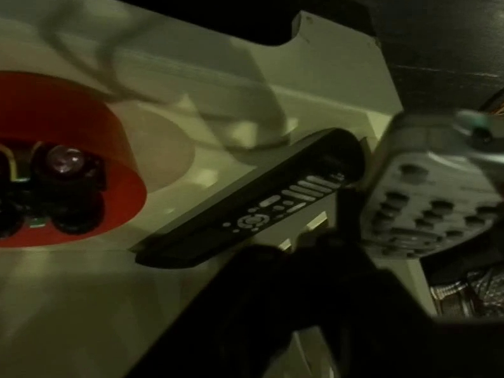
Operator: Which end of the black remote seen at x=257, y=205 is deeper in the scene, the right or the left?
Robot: the left end
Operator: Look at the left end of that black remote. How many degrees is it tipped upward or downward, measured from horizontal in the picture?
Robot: 30 degrees downward
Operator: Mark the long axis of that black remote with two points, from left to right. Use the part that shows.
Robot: x=142, y=272 and x=361, y=145
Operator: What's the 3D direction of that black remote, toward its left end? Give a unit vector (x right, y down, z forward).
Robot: (-0.65, 0.40, 0.64)
